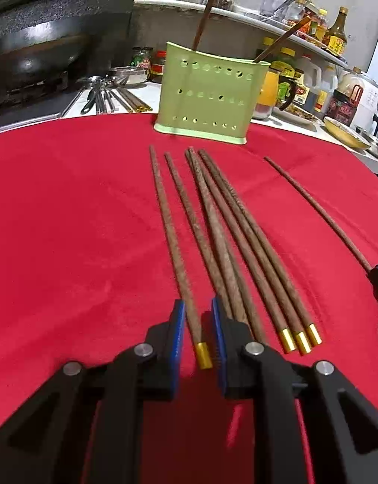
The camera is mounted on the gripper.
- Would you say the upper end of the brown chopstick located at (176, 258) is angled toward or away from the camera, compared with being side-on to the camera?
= Away from the camera
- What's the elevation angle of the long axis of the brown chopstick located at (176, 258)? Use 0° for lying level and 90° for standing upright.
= 0 degrees
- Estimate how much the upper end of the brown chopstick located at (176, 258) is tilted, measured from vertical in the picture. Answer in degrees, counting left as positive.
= 14
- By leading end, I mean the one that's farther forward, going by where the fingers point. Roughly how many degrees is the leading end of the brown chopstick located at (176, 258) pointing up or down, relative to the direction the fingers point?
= 38 degrees up
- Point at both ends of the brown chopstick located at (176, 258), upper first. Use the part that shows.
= (150, 145) and (206, 369)
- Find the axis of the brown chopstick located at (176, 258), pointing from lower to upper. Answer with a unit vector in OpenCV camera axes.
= x=-0.23, y=-0.76, z=0.61
